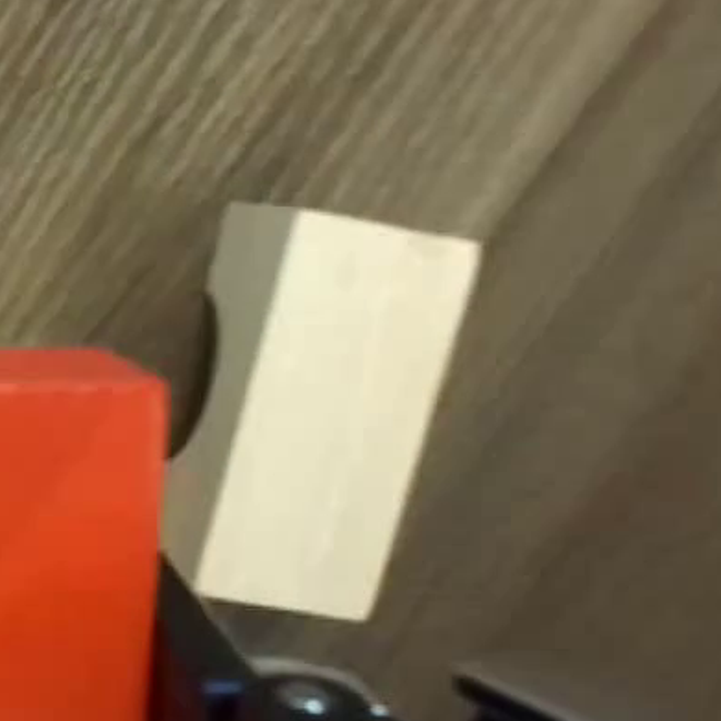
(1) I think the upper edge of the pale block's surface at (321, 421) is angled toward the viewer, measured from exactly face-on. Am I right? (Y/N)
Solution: Y
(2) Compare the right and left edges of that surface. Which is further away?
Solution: The right edge.
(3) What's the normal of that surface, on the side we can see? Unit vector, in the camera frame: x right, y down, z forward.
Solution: (0.45, 0.14, -0.88)
